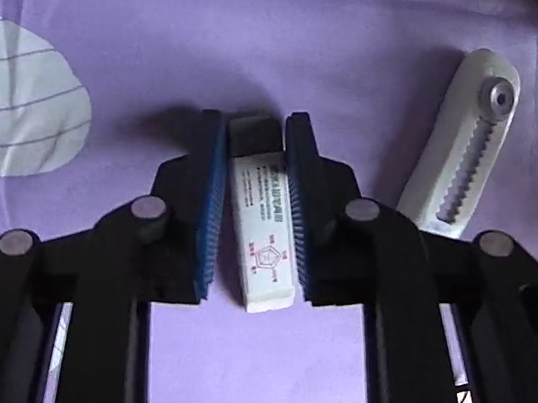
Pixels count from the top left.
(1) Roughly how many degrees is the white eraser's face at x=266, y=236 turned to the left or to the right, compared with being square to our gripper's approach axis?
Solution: 10 degrees right
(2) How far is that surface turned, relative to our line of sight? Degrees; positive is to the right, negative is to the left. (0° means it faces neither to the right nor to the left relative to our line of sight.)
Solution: 11
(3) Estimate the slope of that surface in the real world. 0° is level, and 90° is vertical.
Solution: 1 degree
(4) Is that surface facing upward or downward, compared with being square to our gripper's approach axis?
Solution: up
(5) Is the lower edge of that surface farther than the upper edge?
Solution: yes
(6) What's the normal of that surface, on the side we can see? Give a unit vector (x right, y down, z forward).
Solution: [0.18, 0.23, -0.95]
